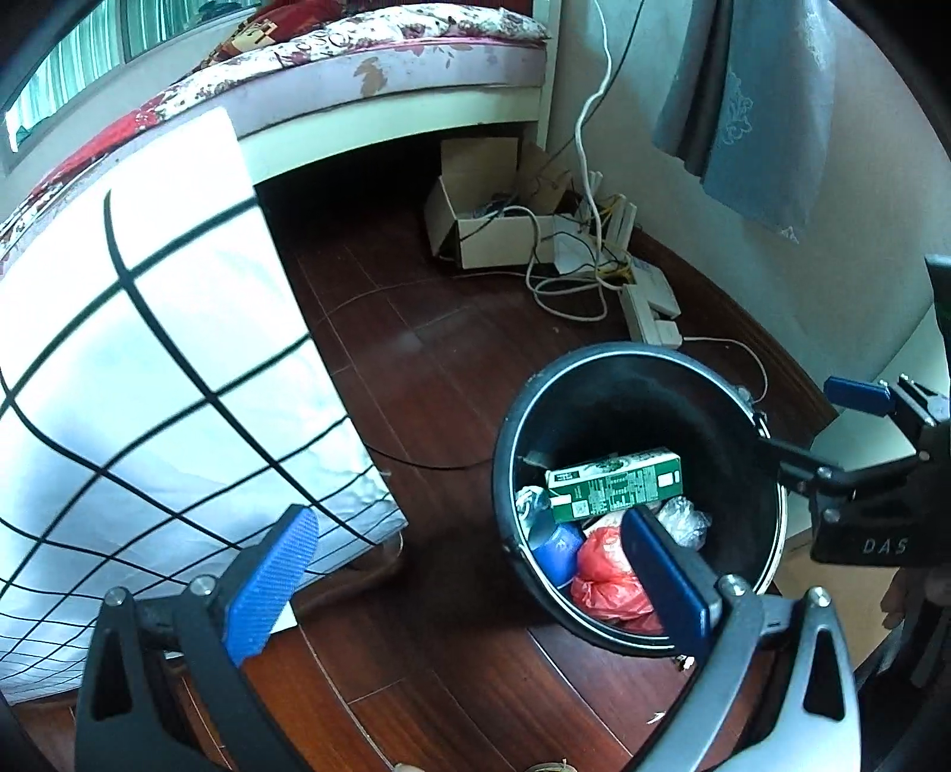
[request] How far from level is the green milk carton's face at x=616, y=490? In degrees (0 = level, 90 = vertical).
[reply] 39°
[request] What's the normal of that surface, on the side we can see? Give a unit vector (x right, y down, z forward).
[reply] x=-0.24, y=0.02, z=-0.97
